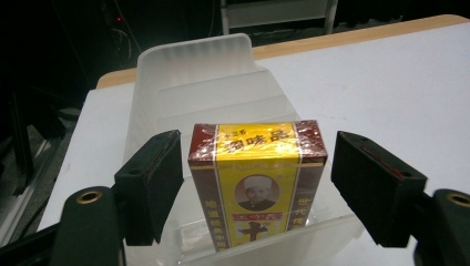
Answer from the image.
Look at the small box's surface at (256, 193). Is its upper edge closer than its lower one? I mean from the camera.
Yes
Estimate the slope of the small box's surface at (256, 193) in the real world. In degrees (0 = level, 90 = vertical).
86°
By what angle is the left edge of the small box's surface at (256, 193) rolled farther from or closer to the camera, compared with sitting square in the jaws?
2° closer
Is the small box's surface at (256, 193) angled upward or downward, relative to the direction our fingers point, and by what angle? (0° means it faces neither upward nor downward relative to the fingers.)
21° down
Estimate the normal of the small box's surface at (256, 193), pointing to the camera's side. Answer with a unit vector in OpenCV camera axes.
x=0.03, y=0.64, z=-0.77
